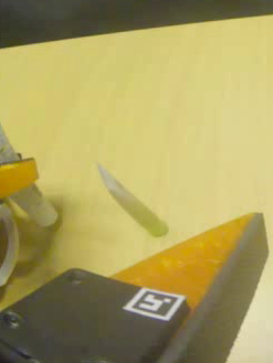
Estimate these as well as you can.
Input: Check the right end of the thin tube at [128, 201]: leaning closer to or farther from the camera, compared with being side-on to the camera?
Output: Farther from the camera
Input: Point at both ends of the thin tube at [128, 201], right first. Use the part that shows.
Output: [164, 234] and [94, 165]
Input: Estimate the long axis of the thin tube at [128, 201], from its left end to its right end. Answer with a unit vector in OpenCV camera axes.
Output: [0.45, 0.57, 0.69]
